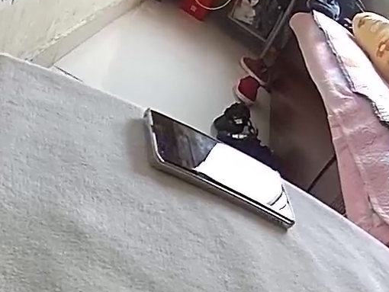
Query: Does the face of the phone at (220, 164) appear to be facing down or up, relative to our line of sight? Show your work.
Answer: Normal (right, down, forward): (0.54, -0.70, -0.47)
Result: Up.
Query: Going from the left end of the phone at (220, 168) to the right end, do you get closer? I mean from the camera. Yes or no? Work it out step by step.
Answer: Ends: right (299, 211); left (138, 130)
Axis, left to right (right, down, forward): (0.83, 0.37, 0.41)
Result: No.
